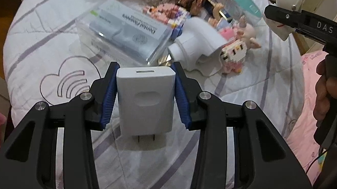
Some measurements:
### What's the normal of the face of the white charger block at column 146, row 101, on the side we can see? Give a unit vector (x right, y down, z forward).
(0.21, 0.50, -0.84)

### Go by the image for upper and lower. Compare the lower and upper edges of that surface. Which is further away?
lower

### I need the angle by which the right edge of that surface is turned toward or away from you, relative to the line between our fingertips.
3 deg away

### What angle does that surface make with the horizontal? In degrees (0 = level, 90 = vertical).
49 deg

